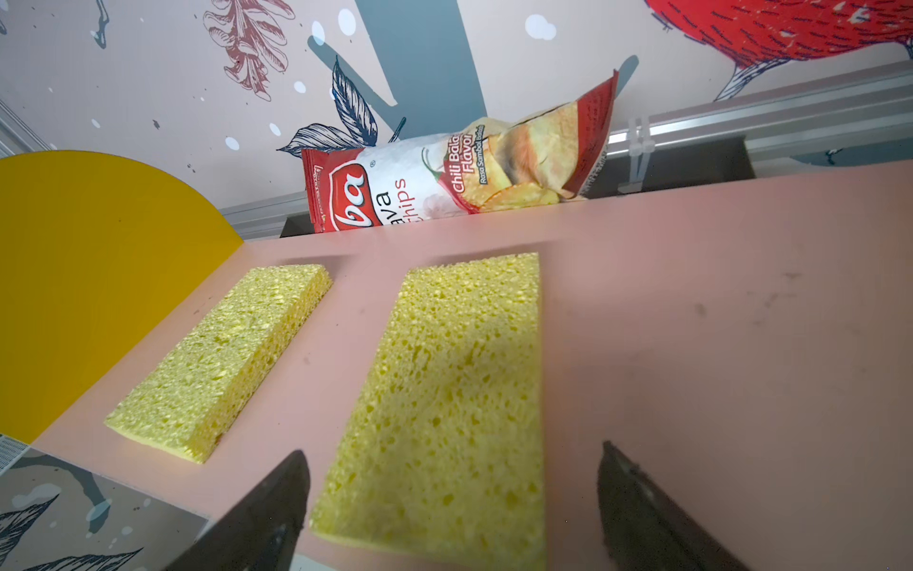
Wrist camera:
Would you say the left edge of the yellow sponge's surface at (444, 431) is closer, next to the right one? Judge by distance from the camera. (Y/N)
N
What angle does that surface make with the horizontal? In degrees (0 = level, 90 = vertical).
0 degrees
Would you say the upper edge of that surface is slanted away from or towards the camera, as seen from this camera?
away
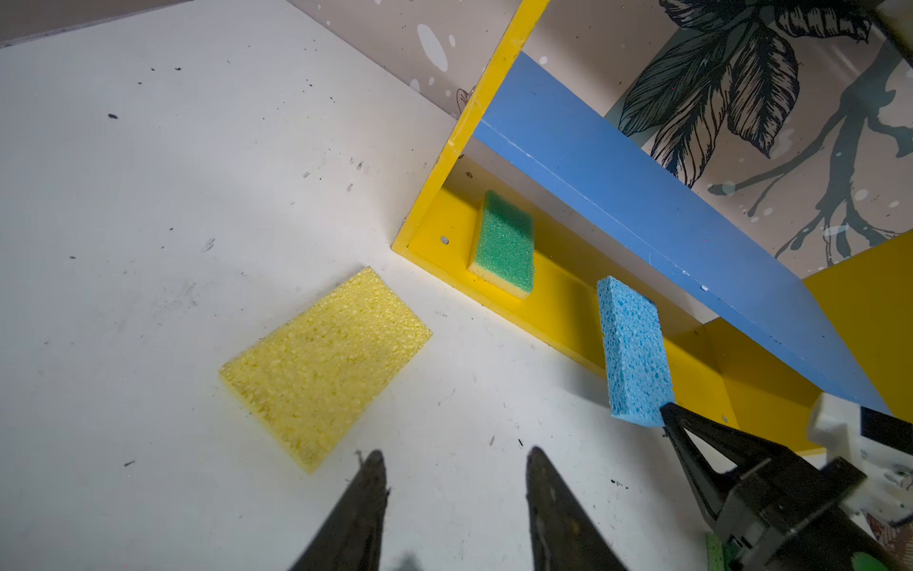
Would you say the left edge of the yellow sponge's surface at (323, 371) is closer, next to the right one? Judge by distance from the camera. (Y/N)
Y
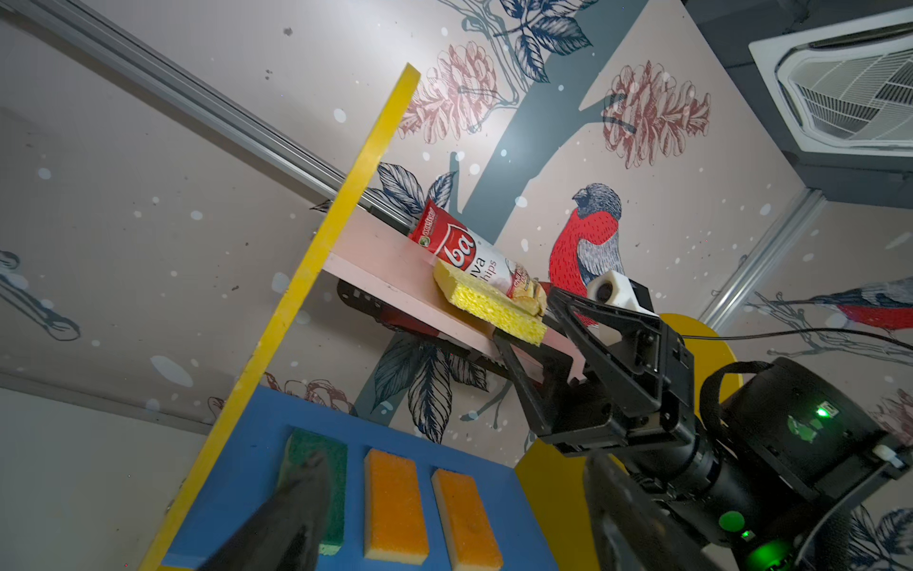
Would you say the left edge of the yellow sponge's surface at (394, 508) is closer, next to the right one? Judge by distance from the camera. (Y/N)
Y
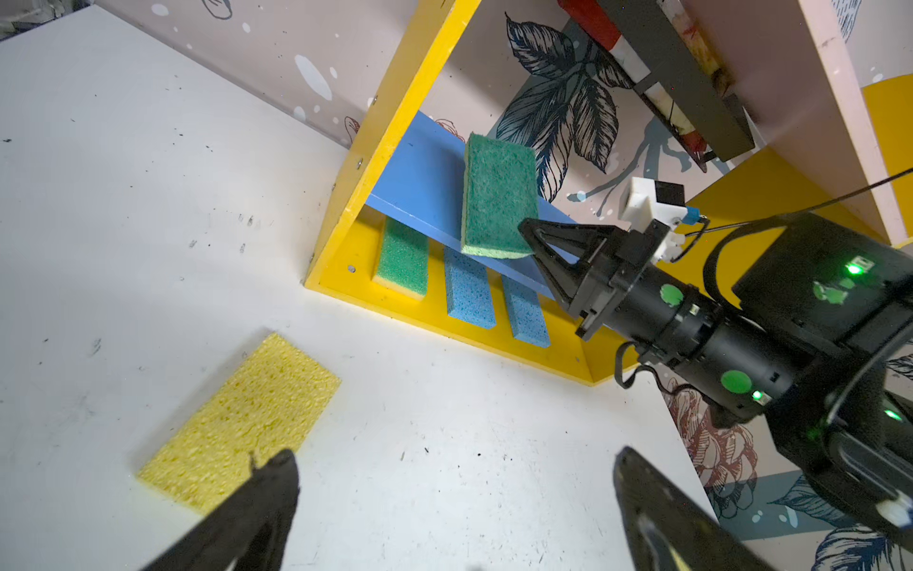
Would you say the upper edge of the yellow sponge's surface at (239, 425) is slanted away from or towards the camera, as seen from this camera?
away
